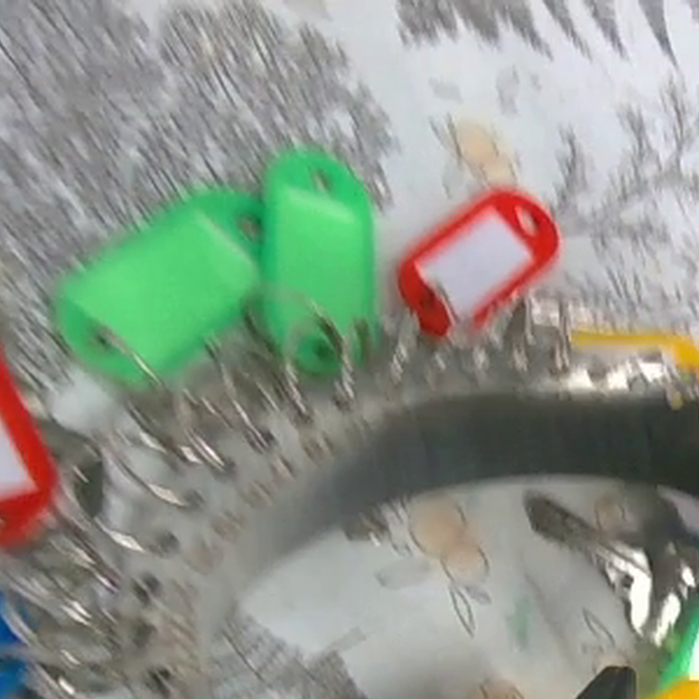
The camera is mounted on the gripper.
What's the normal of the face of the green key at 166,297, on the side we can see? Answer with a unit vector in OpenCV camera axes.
(0.31, -0.38, -0.87)
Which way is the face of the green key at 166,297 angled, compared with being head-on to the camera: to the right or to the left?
Right
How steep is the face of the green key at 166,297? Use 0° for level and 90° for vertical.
2 degrees
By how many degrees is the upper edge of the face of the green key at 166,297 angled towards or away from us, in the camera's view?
25 degrees away
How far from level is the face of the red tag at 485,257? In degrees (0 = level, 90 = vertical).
3 degrees
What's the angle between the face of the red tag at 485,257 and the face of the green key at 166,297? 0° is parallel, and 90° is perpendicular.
2 degrees
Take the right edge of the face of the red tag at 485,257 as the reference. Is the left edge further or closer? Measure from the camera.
Closer
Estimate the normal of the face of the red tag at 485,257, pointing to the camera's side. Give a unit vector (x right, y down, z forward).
(0.30, -0.34, -0.89)
